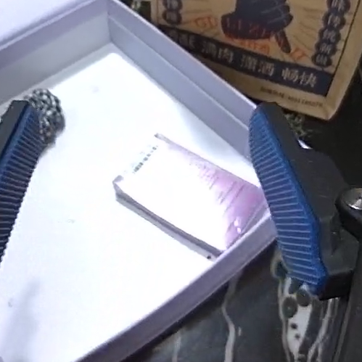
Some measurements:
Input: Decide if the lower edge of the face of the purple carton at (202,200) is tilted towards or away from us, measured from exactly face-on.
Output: Towards
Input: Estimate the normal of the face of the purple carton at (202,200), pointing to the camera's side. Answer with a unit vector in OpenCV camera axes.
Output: (-0.08, -0.45, -0.89)
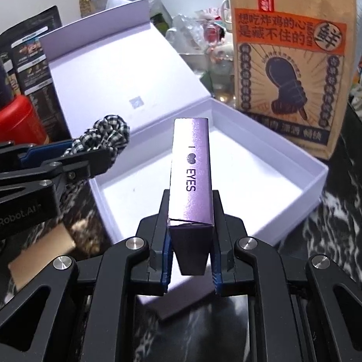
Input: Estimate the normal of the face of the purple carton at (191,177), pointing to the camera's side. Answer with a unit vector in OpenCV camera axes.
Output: (-0.12, -0.51, -0.85)
